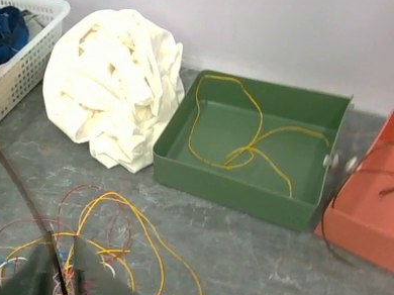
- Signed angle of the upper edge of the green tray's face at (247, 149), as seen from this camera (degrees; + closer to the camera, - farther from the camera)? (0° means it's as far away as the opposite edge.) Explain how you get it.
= Normal (right, down, forward): [0.04, -0.67, -0.74]
Result: -42
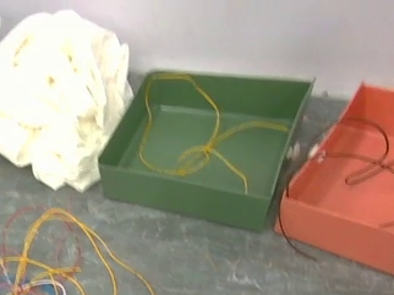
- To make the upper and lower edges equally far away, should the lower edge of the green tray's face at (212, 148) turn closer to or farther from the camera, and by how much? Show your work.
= Normal (right, down, forward): [0.00, -0.72, -0.69]
Result: turn it farther from the camera by 46 degrees
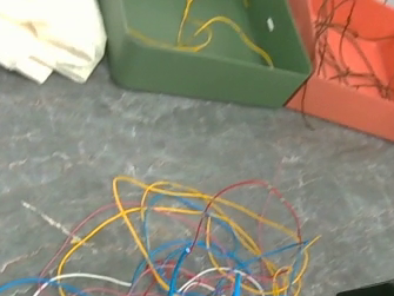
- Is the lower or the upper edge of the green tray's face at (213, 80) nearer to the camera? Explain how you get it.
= Normal (right, down, forward): [0.19, 0.85, -0.49]
Result: the upper edge
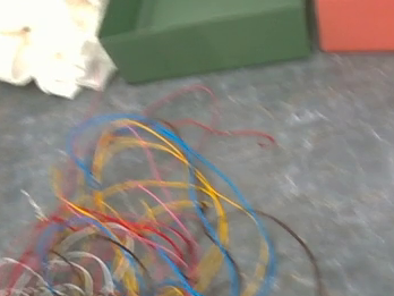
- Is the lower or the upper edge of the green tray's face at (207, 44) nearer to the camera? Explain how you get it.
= Normal (right, down, forward): [-0.13, 0.83, -0.55]
Result: the upper edge
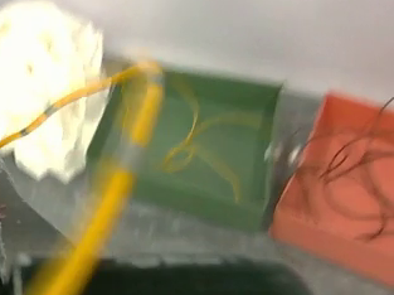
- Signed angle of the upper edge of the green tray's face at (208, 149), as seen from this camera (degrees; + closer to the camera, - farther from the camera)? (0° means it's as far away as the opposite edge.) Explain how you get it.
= Normal (right, down, forward): [0.08, -0.61, -0.79]
Result: -38
